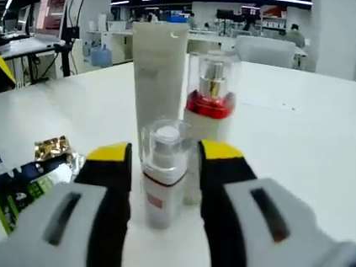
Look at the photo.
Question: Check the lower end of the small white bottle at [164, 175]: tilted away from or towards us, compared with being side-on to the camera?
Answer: away

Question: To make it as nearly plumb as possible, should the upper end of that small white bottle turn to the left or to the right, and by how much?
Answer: turn it left by 3 degrees

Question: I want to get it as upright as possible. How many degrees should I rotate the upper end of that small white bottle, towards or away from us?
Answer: turn it towards us by 7 degrees

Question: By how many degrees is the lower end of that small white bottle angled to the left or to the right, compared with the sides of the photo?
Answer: left by 7 degrees

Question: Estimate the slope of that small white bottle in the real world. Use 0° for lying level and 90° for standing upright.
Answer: 83 degrees

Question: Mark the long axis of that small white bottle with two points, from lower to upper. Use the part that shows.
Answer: [158, 228] and [170, 120]

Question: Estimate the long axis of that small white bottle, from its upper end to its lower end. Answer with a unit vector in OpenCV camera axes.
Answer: (-0.10, 0.87, 0.48)

